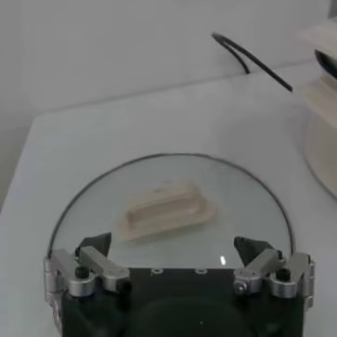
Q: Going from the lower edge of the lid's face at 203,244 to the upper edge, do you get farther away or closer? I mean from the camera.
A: Farther away
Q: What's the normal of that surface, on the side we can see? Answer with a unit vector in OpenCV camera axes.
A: x=-0.10, y=-0.73, z=-0.68
